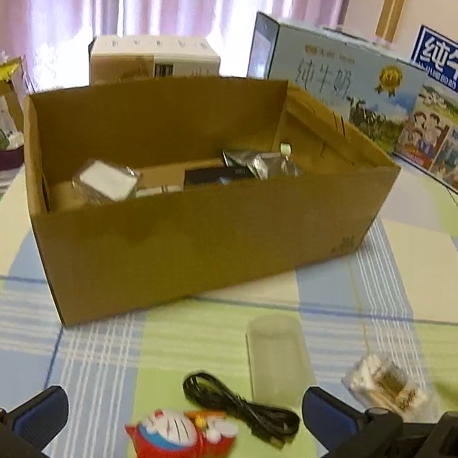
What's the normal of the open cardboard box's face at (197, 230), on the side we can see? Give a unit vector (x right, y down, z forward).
x=0.43, y=0.67, z=-0.60

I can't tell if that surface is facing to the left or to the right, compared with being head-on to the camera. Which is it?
To the right.

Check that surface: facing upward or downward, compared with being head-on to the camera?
Downward.

